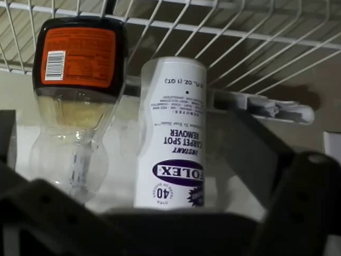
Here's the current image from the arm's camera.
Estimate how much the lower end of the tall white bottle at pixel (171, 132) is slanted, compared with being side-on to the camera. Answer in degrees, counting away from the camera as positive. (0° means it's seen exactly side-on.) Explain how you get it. Ends: lower (168, 212); upper (174, 56)
Axis, upper to lower (right, down, forward): [-0.06, 0.98, -0.19]
Result: -11
